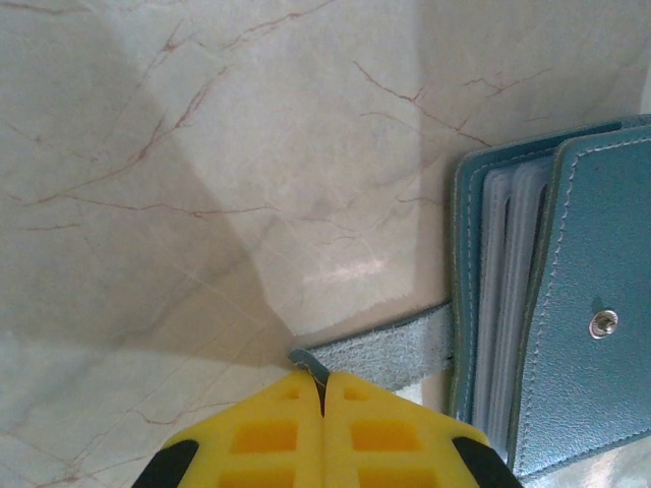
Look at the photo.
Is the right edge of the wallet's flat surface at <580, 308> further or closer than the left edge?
further

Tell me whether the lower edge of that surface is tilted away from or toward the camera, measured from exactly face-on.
away

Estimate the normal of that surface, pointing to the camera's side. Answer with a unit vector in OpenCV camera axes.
[0.33, 0.34, -0.88]

